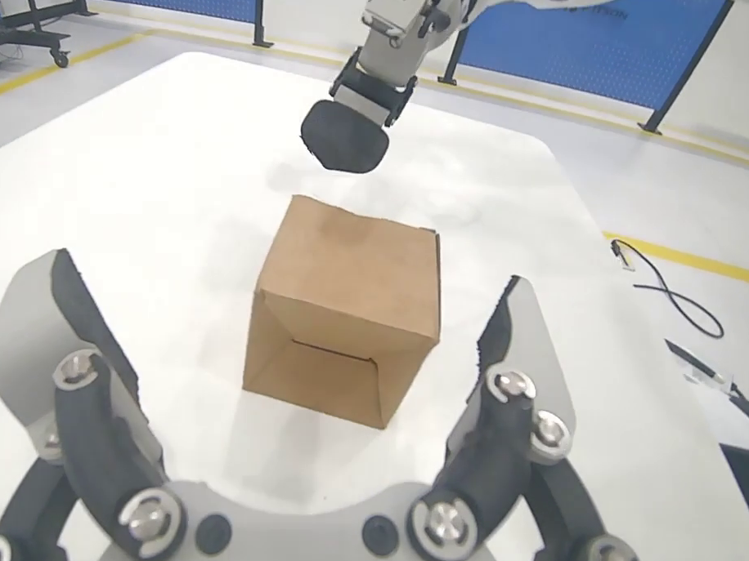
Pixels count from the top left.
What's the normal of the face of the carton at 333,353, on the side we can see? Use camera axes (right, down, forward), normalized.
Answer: [-0.07, 0.66, -0.75]
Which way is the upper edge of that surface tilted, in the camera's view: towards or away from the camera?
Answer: Towards
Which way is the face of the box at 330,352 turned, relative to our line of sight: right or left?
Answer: Left
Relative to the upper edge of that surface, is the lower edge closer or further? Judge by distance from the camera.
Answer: Further
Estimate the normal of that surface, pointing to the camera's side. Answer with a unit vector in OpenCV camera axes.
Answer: [-0.07, 0.66, -0.75]
